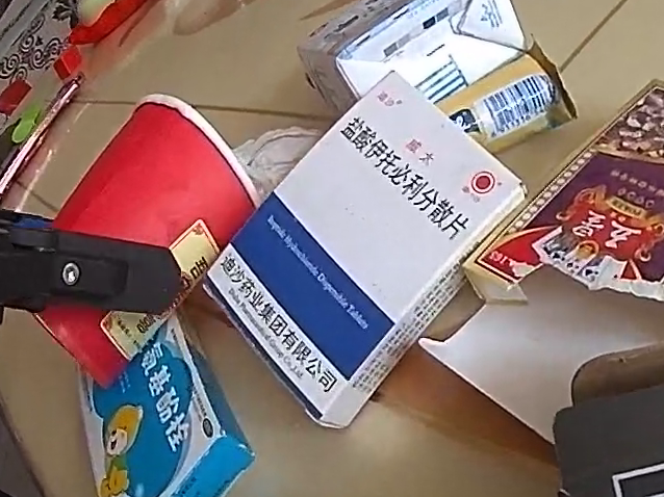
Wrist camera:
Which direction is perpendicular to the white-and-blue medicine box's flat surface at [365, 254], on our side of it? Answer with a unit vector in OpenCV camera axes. [-0.38, -0.32, -0.87]
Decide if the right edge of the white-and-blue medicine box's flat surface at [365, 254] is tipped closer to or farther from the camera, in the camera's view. Closer
